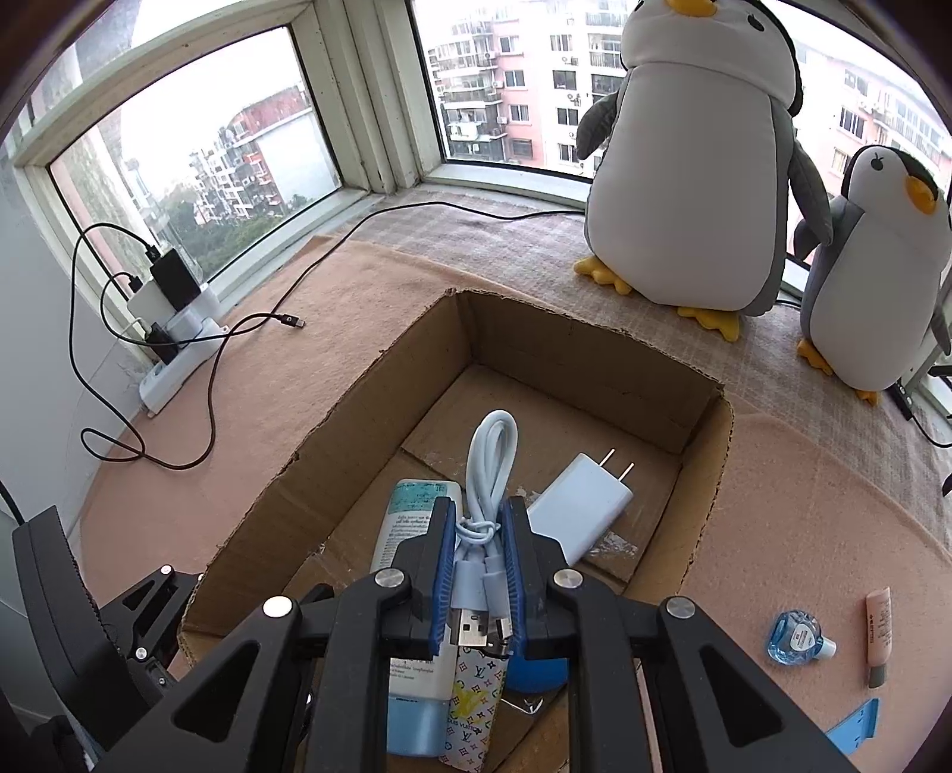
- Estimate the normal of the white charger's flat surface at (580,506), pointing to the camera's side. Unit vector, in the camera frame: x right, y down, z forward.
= x=-0.17, y=-0.59, z=-0.79
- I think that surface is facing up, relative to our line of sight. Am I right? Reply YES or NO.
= YES
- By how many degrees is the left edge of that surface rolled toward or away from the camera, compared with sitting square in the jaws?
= 10 degrees away.
